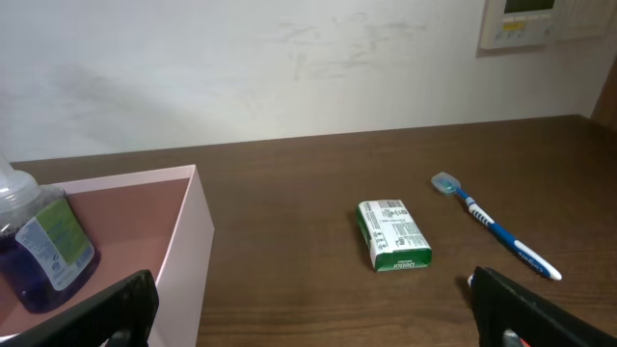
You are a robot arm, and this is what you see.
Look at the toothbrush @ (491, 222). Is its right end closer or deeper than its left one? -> Closer.
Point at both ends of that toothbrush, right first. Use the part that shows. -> (557, 282) and (437, 173)
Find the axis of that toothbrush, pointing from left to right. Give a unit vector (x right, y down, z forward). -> x=0.18, y=0.48, z=-0.86
